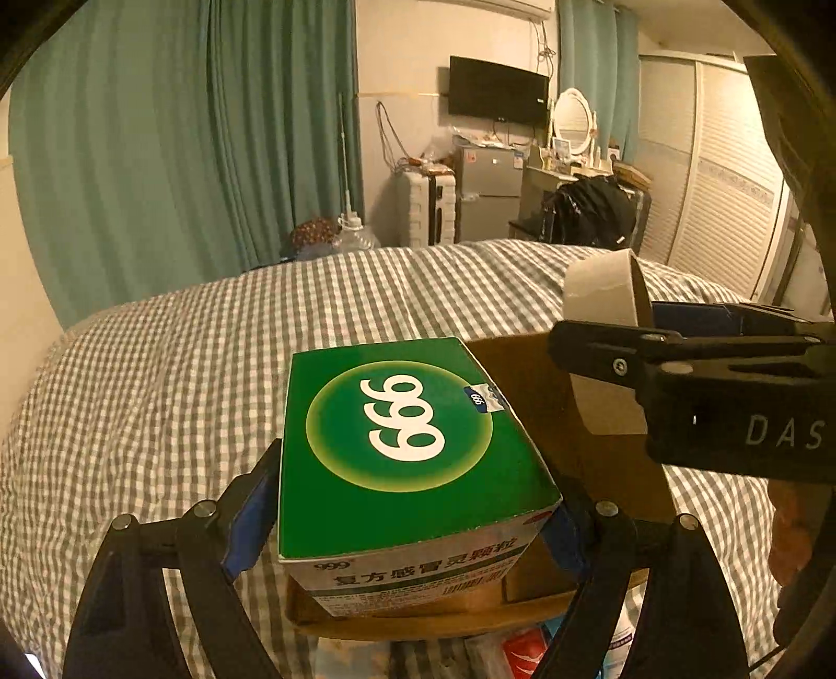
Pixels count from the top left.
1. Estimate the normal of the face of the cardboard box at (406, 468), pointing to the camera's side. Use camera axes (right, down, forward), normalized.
(0.04, -0.84, -0.54)
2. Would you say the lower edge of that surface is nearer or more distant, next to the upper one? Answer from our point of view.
nearer
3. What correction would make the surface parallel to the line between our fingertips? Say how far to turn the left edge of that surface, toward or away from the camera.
turn it away from the camera by 1°
